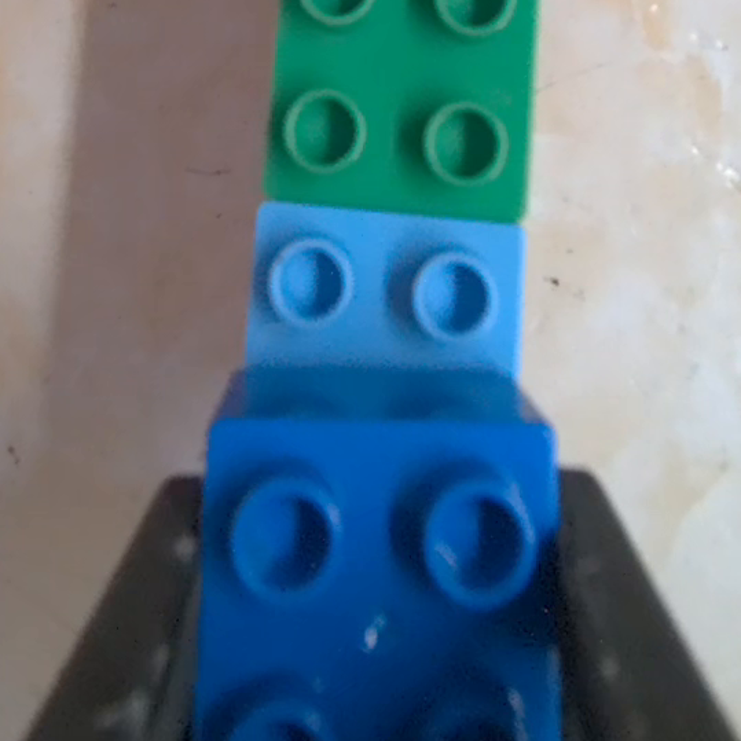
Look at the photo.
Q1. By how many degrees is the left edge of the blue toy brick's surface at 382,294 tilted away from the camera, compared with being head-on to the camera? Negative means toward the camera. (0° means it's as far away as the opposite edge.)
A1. 1

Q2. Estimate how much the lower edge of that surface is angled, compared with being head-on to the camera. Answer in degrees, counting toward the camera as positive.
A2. -4

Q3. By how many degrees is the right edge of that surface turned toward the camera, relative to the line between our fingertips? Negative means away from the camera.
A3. 1

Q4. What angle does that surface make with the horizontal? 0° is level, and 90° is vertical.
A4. 4 degrees

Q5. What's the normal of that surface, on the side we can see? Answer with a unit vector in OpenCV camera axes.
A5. x=-0.03, y=0.14, z=-0.99

